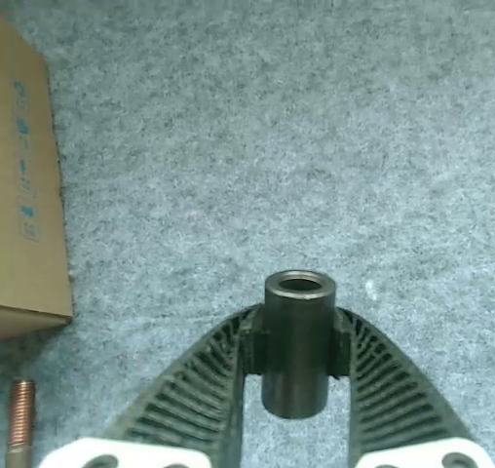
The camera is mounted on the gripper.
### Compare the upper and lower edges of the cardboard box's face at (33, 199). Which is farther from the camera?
The upper edge.

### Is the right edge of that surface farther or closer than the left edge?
Farther.

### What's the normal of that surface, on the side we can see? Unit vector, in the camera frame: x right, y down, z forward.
(0.95, -0.27, -0.17)

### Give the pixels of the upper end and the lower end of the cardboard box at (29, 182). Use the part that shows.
(22, 21) and (39, 333)

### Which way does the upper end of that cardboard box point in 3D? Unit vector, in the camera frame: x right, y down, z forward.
(-0.20, -0.92, 0.34)

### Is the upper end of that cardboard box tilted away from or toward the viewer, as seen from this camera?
Away.

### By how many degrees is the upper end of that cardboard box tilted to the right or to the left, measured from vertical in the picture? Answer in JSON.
{"direction": "left", "degrees": 3}

